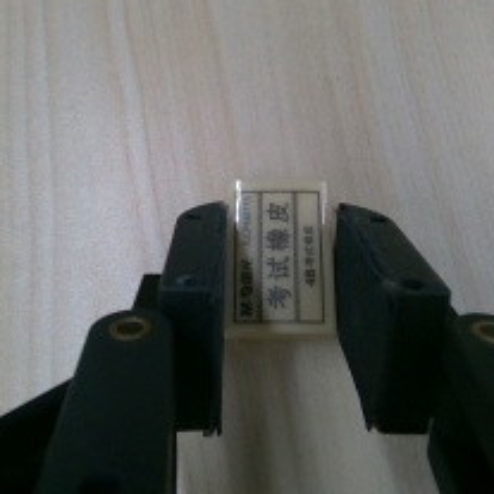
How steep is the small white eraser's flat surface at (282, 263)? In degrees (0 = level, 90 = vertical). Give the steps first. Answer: Normal (right, down, forward): x=0.05, y=-0.15, z=-0.99
Up: x=-0.02, y=-0.25, z=-0.97
Result: 7°
